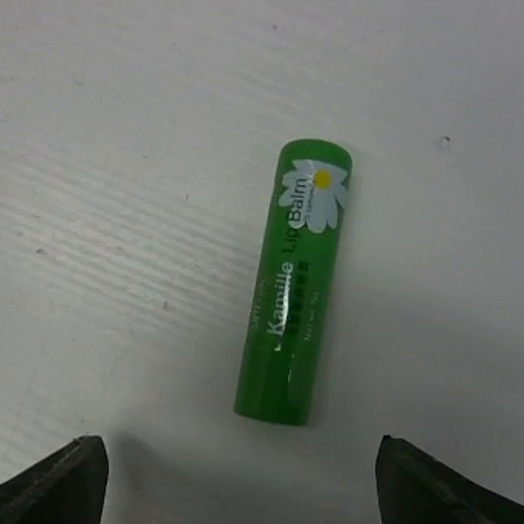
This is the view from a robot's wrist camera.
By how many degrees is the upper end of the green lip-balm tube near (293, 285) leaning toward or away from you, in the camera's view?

2 degrees away

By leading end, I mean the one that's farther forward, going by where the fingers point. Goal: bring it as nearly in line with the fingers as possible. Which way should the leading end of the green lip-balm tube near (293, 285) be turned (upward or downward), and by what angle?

turn it 47 degrees down

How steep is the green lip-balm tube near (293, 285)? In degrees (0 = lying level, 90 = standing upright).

3 degrees

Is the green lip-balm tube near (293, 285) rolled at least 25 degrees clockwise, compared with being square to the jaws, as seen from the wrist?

no

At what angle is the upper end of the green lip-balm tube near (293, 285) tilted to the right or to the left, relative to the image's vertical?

10 degrees right

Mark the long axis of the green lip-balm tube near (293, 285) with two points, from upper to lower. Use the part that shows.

(318, 140) and (270, 422)

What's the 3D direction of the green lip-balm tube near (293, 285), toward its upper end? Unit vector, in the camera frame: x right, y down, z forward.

[0.16, -0.98, 0.07]

